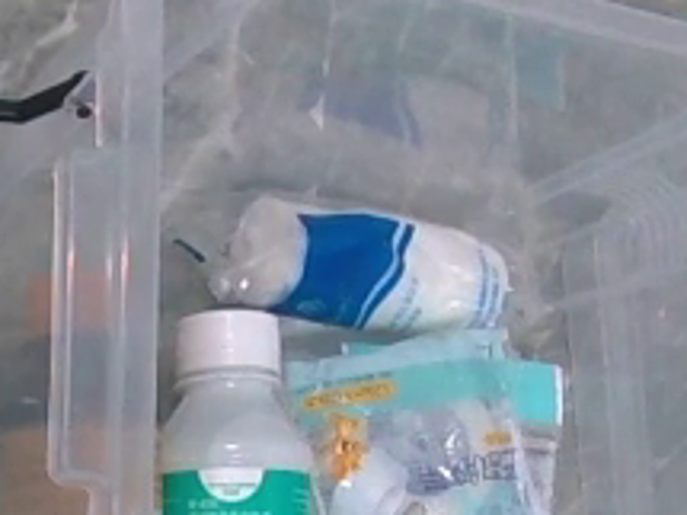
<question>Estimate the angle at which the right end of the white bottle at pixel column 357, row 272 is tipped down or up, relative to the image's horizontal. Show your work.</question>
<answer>Ends: right column 505, row 302; left column 216, row 243
Result: down by 12°</answer>
